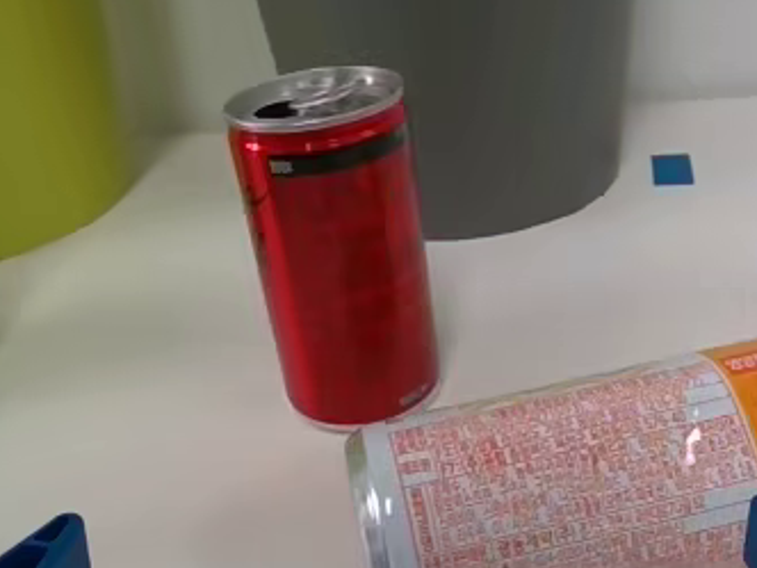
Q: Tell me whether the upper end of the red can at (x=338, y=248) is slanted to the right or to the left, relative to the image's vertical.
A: To the left
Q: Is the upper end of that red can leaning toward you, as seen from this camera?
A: Yes
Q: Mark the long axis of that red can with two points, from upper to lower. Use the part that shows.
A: (x=307, y=70) and (x=370, y=423)
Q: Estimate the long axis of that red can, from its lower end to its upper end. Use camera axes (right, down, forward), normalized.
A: [-0.14, -0.88, -0.46]
